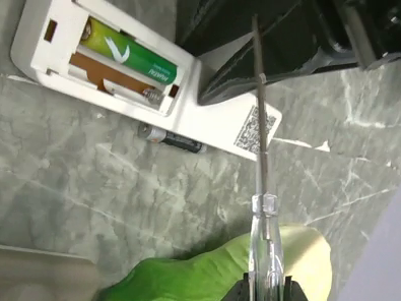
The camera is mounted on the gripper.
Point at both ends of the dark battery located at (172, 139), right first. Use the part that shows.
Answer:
(205, 149) and (138, 129)
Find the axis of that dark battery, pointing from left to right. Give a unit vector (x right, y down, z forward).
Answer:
(0.66, 0.19, 0.72)
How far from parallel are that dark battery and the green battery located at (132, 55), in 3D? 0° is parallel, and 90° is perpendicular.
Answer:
1 deg
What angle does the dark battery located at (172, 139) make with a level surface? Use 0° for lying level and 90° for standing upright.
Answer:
1 deg
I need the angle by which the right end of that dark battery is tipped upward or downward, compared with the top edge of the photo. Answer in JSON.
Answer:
{"direction": "down", "degrees": 17}
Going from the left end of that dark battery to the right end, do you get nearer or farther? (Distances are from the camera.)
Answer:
farther
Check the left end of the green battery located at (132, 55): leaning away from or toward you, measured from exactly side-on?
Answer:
toward
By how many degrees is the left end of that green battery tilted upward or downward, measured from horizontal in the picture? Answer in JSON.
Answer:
{"direction": "up", "degrees": 26}
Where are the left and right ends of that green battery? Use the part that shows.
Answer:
(83, 31) and (176, 76)
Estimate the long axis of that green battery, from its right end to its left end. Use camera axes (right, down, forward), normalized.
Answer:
(-0.66, -0.18, -0.73)
